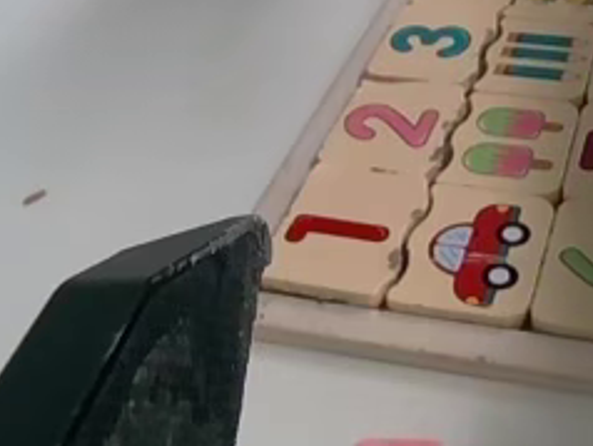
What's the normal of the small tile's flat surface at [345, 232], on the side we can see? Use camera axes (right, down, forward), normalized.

x=-0.17, y=-0.75, z=-0.64

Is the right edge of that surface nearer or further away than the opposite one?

nearer

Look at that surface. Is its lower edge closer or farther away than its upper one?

closer

